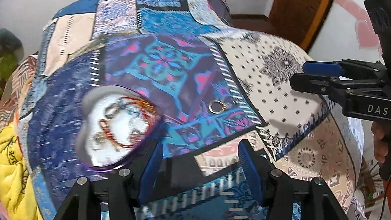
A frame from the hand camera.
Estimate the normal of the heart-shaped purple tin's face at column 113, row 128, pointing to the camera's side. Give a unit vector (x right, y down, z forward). x=0.12, y=-0.57, z=-0.81
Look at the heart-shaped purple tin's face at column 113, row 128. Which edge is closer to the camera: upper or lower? Lower.
